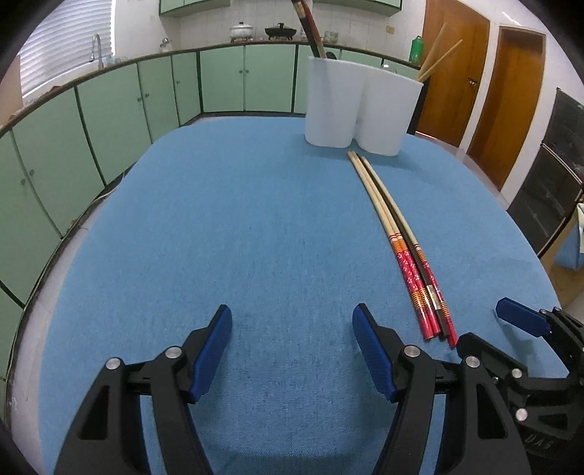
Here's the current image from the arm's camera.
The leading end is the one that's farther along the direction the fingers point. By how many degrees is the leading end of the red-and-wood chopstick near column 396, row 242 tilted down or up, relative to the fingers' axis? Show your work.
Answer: Ends: upper column 350, row 151; lower column 428, row 339
Axis, lower to upper (right, down, forward): x=-0.04, y=-0.74, z=0.67
Fingers: x=-0.01, y=-0.22, z=0.98
Result: up by 35°
